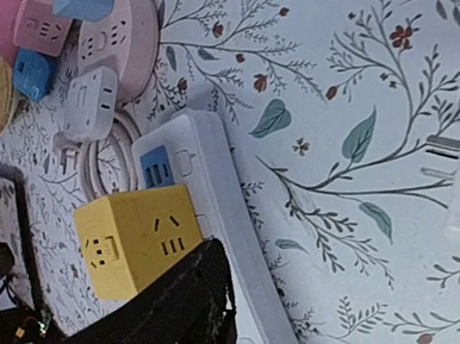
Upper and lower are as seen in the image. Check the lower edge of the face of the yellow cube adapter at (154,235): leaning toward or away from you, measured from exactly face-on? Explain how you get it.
Normal (right, down, forward): (0.66, -0.27, -0.70)
Result: Toward me.
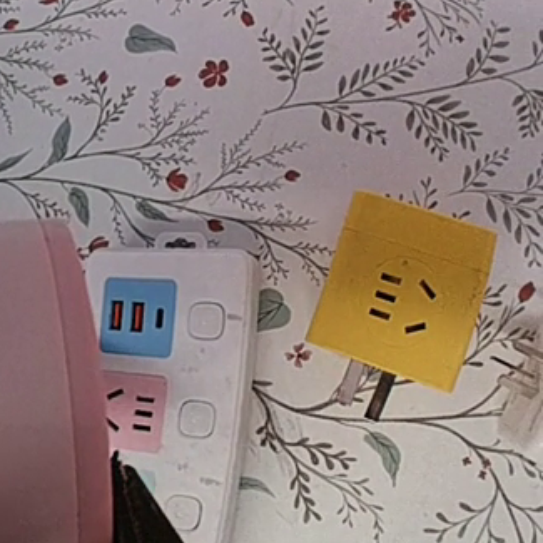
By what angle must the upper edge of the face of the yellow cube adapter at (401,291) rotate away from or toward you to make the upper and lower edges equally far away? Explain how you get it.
Normal (right, down, forward): (-0.13, -0.12, -0.98)
Result: Turn it toward me by 5°.
